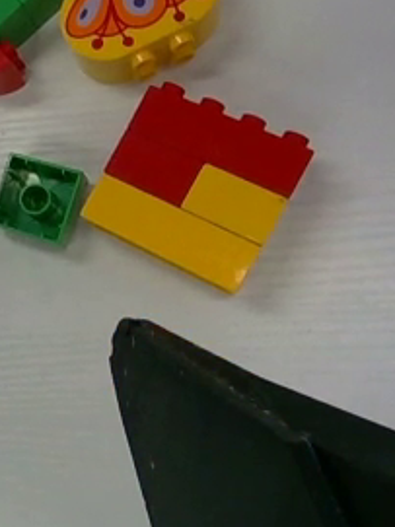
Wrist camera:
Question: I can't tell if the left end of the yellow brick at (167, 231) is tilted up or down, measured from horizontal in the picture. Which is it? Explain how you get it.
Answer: Ends: left (91, 193); right (249, 271)
Result: up

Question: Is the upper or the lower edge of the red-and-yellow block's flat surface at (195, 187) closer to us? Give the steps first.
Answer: Normal (right, down, forward): x=-0.01, y=-0.09, z=-1.00
Result: lower

